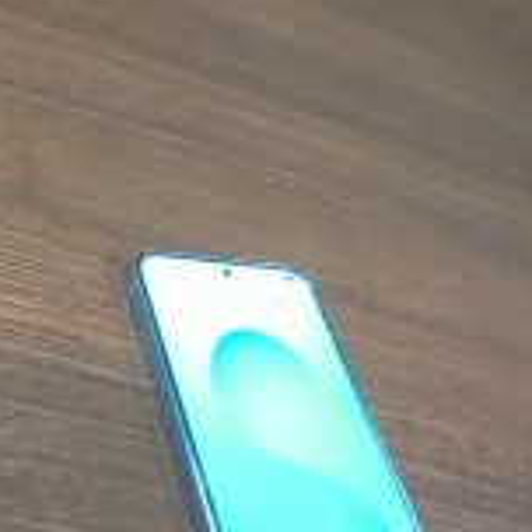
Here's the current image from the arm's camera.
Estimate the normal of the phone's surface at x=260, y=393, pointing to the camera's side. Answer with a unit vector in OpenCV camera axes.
x=0.51, y=-0.60, z=-0.62

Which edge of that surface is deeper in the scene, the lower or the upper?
Upper.

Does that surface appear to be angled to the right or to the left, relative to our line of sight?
Right.

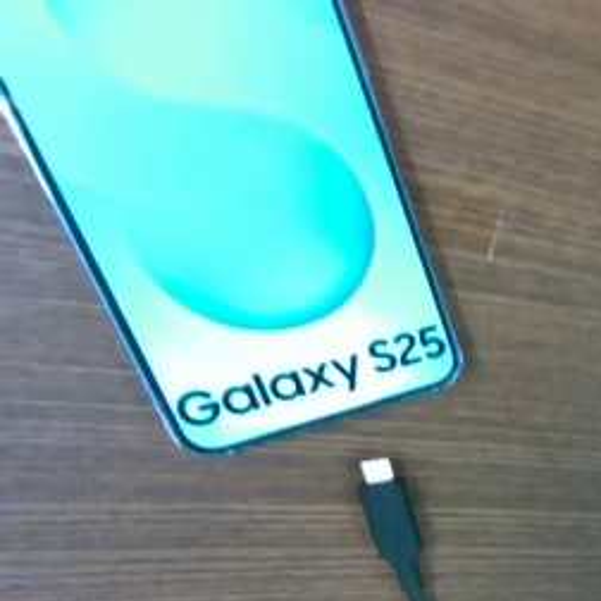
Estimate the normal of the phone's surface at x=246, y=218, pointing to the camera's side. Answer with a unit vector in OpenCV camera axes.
x=-0.05, y=0.08, z=-1.00

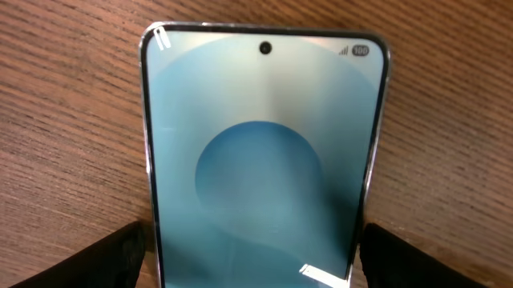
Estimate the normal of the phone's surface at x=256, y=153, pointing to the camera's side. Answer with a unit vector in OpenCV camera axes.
x=0.00, y=0.29, z=-0.96

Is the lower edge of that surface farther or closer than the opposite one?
Farther.

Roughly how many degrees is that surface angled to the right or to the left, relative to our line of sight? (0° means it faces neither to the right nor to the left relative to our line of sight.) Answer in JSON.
{"direction": "none", "degrees": 0}

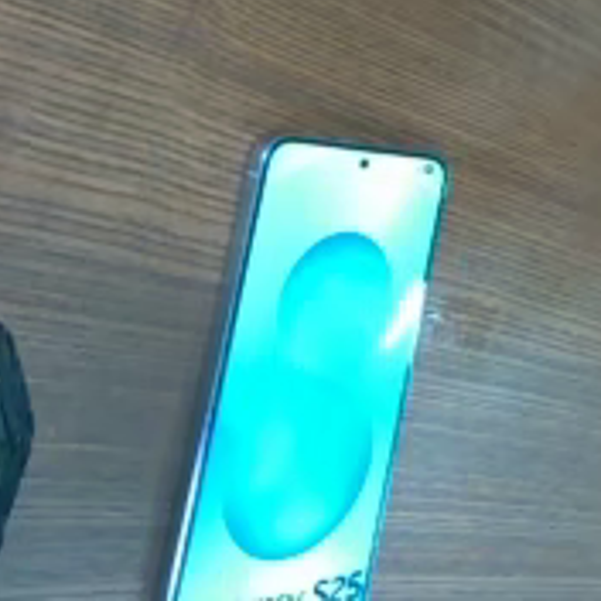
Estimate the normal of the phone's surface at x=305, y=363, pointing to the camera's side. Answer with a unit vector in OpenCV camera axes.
x=0.55, y=0.26, z=-0.80

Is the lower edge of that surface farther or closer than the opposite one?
Farther.

